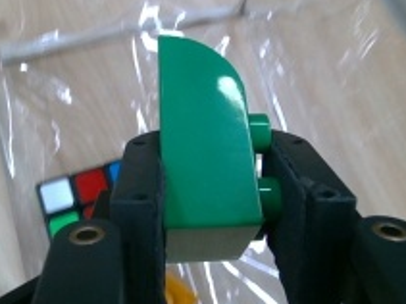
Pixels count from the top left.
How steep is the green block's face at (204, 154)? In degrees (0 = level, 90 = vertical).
15°.
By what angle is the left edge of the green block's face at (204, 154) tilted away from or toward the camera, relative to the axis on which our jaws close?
Toward by 2°.
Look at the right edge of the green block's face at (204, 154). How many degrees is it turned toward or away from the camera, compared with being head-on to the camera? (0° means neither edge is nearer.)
Away by 6°.
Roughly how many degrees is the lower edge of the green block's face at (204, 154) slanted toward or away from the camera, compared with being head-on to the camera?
Toward by 29°.
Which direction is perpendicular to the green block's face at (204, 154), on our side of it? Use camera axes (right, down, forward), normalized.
[0.09, -0.49, -0.87]
